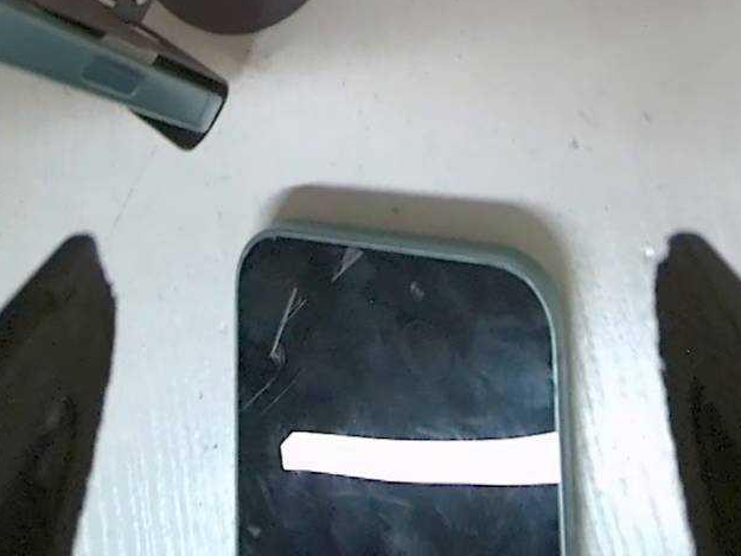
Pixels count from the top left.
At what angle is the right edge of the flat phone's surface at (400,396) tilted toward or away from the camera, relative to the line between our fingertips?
22 degrees toward
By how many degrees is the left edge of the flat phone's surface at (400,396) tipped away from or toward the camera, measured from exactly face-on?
23 degrees away
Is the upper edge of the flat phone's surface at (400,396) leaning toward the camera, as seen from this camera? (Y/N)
Y
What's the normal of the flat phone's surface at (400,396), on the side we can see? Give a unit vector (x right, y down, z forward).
(-0.39, 0.35, -0.85)
